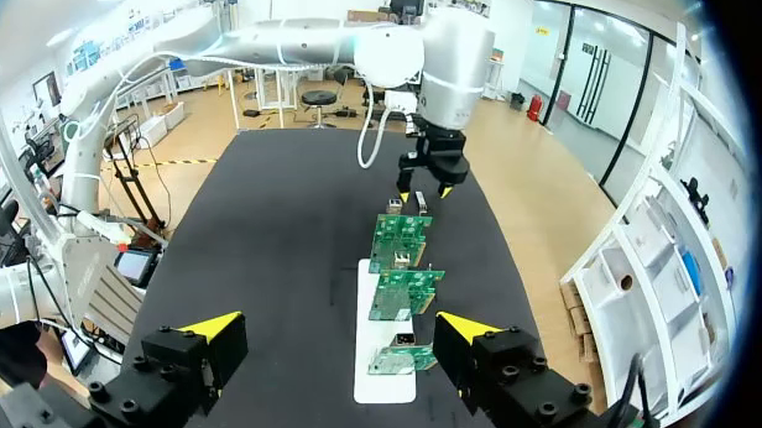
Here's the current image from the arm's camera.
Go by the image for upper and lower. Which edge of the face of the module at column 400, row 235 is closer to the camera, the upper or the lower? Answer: Upper.
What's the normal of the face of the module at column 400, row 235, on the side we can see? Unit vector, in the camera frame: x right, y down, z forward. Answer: (0.03, 0.69, -0.72)
